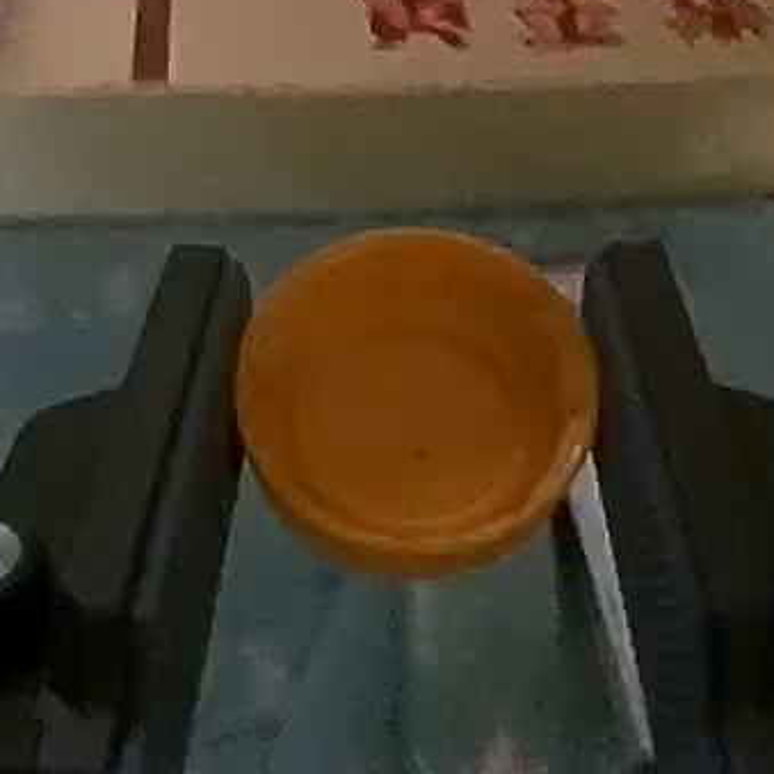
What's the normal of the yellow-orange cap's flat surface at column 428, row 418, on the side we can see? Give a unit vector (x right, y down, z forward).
[-0.02, -0.25, -0.97]
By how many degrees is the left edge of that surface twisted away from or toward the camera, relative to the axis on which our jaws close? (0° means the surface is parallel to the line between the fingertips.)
0°
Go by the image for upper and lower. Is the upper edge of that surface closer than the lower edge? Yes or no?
no
